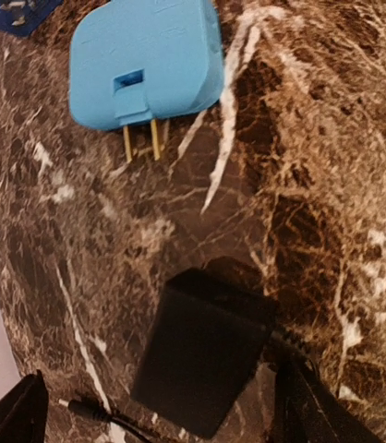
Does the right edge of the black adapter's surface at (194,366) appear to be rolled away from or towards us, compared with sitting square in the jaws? Towards
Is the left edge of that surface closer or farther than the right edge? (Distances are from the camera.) Farther
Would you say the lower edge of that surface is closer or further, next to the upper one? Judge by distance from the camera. Further
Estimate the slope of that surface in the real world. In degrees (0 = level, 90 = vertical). 3 degrees
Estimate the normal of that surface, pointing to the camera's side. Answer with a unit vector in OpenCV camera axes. x=-0.43, y=0.09, z=-0.90
